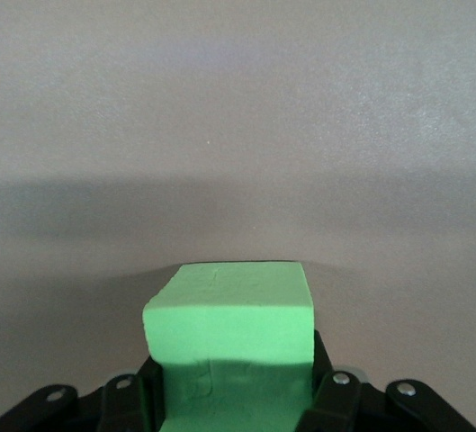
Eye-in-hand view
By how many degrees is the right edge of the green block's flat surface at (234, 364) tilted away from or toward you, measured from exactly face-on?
toward by 7 deg
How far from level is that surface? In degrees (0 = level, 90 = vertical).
2 deg
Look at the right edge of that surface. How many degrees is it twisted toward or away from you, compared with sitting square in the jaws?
toward by 2 deg
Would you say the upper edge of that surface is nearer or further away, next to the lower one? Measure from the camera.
nearer
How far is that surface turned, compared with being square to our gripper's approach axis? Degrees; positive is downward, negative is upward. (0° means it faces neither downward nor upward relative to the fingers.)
3
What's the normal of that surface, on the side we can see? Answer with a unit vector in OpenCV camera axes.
x=-0.10, y=0.17, z=-0.98
